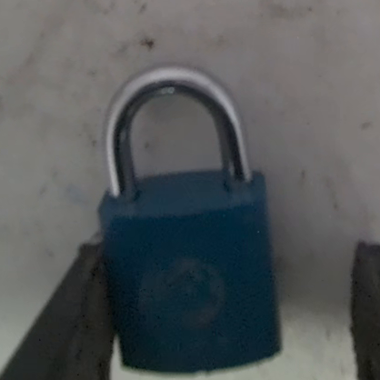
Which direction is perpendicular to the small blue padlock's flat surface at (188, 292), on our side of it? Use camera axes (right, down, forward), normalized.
(-0.06, 0.44, -0.89)

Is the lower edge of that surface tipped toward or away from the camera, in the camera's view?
away from the camera

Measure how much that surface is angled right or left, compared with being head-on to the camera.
4° left

